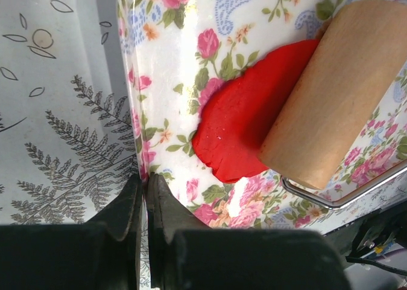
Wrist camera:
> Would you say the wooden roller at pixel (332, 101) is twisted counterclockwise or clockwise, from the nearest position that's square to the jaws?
CW
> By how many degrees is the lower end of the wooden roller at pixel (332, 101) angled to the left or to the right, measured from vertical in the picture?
left by 29°
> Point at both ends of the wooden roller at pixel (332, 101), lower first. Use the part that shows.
(289, 179) and (388, 1)
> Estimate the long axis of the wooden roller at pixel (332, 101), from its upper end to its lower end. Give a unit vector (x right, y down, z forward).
(-0.38, 0.90, 0.20)
